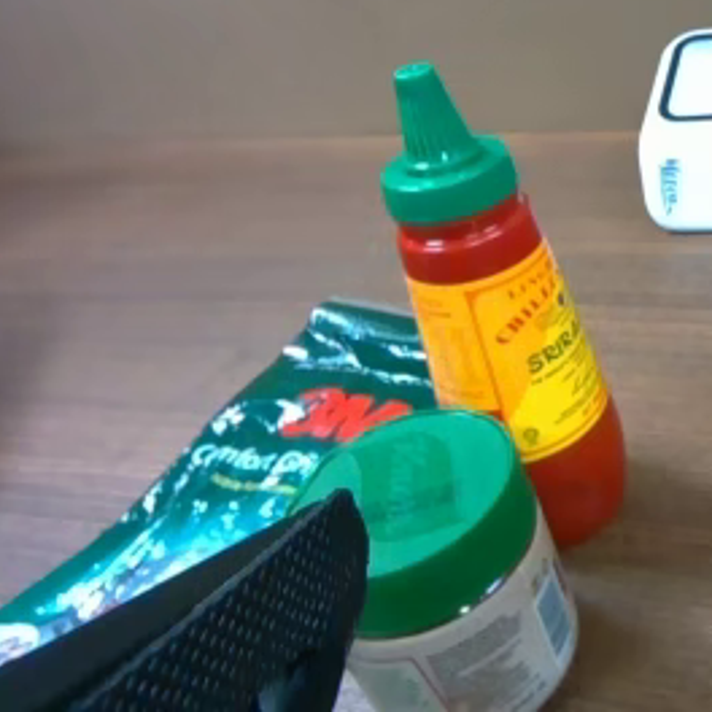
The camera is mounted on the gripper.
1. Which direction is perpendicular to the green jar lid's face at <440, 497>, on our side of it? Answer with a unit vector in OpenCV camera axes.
(-0.31, -0.78, -0.55)
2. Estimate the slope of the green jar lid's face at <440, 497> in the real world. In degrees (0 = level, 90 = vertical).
3°
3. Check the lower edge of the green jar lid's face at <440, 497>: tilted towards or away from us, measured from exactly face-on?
towards
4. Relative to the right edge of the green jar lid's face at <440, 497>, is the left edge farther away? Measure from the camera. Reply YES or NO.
YES
